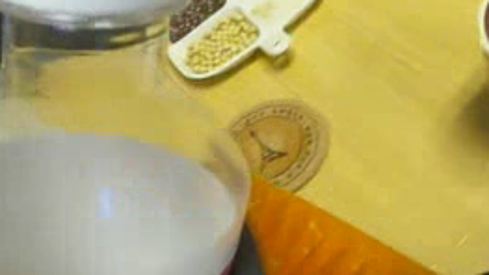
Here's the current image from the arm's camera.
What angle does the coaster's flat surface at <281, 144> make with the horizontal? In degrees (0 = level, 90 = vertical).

1°

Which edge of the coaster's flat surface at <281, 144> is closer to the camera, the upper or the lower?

lower

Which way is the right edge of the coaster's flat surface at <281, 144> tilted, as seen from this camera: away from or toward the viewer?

toward

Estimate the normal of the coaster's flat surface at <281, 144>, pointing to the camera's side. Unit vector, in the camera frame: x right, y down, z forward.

x=-0.45, y=-0.55, z=-0.71

